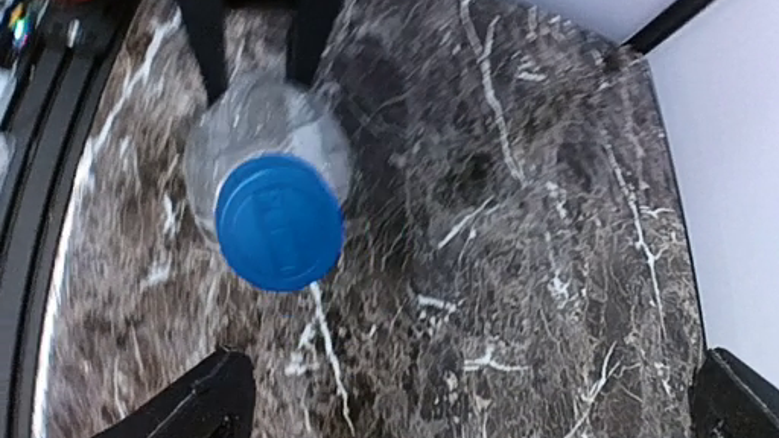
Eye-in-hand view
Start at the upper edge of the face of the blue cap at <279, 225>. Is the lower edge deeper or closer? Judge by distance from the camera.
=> Deeper.
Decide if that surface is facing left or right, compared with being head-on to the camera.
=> Right.
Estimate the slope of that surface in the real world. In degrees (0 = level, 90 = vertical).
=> 35 deg.
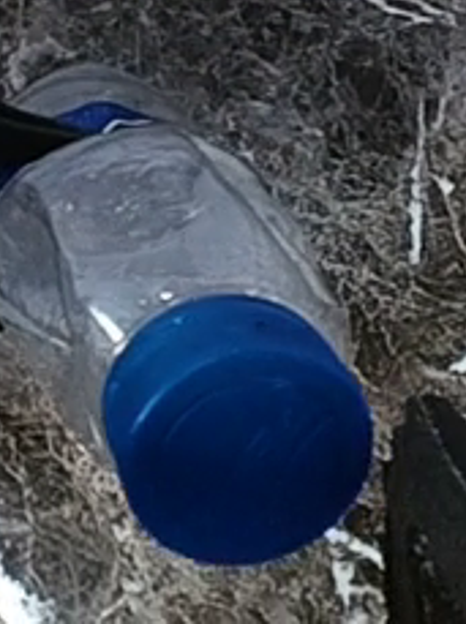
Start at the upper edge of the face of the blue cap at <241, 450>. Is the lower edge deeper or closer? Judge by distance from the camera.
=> Deeper.
